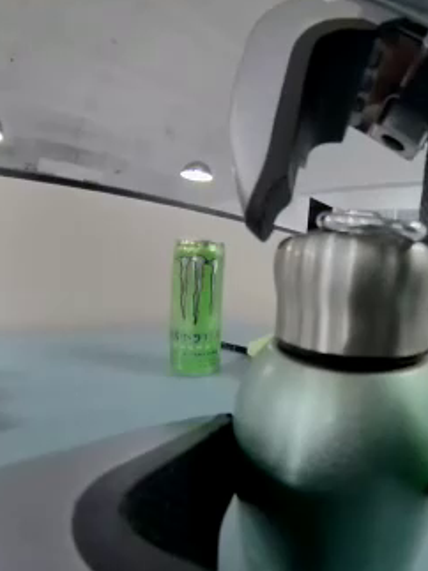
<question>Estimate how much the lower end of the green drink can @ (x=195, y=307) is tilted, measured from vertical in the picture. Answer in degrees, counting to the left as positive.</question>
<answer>3</answer>
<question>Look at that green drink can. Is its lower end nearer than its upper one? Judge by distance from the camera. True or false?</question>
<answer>False</answer>
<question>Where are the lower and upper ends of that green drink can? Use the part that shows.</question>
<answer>(x=194, y=375) and (x=201, y=240)</answer>
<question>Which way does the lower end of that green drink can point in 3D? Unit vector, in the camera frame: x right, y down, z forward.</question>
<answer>[-0.07, 0.99, 0.07]</answer>
